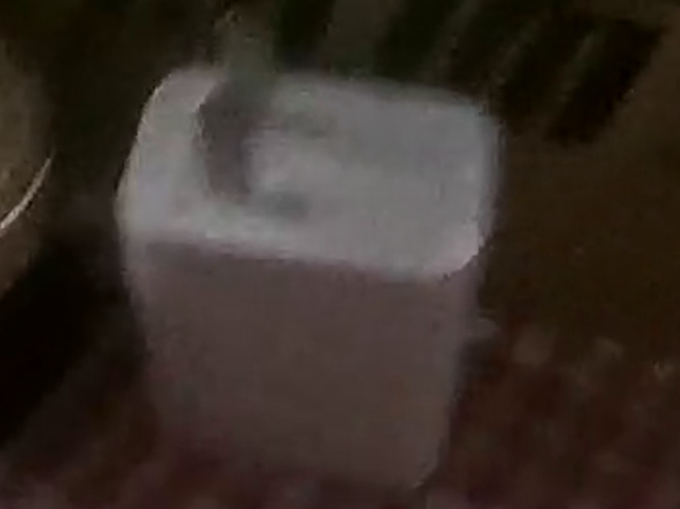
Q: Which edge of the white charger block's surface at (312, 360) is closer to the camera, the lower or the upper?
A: upper
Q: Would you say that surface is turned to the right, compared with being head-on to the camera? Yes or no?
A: no
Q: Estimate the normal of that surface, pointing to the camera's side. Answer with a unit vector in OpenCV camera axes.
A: x=-0.16, y=0.75, z=-0.65
